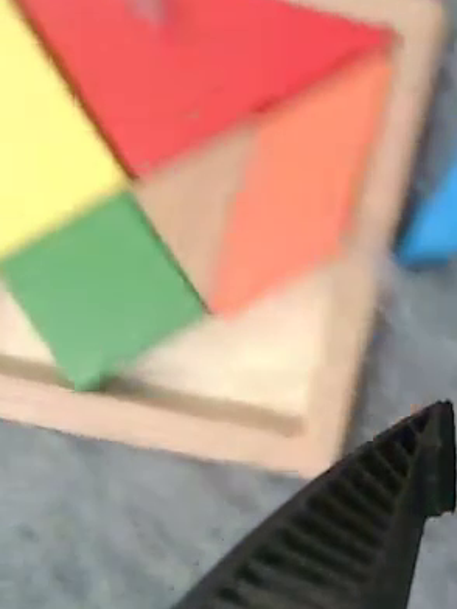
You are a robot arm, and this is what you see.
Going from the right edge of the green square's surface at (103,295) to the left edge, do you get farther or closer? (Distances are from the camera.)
Farther.

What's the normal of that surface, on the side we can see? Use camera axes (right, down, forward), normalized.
[-0.32, 0.04, -0.95]

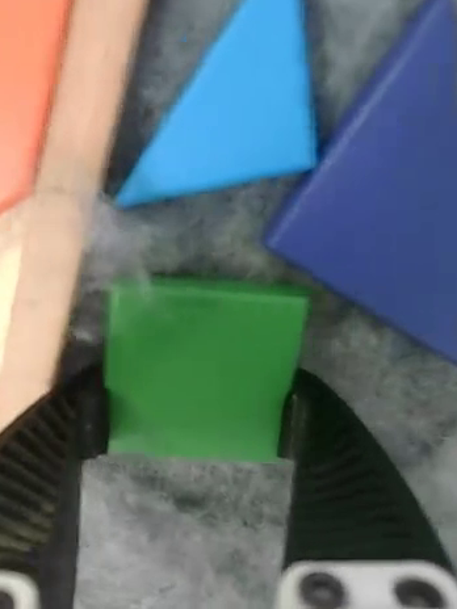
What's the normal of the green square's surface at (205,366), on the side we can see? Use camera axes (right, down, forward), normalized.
[0.06, 0.38, -0.93]

